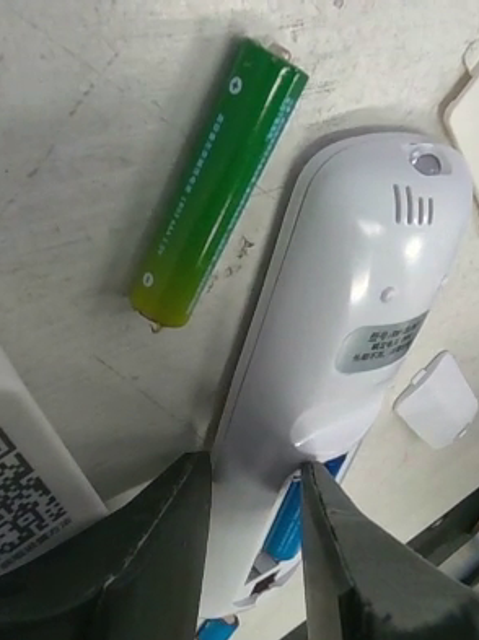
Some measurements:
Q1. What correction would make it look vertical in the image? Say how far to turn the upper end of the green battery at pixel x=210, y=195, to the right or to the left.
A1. Turn it 25 deg to the left

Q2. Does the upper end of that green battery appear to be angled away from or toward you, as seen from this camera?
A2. Toward me

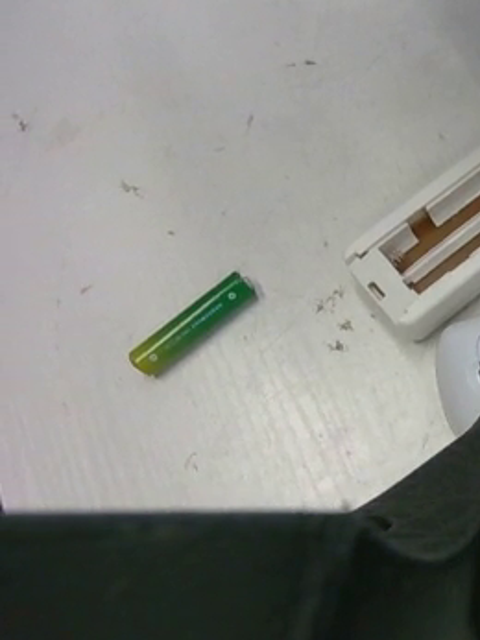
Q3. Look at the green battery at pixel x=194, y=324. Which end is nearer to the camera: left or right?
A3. The right end

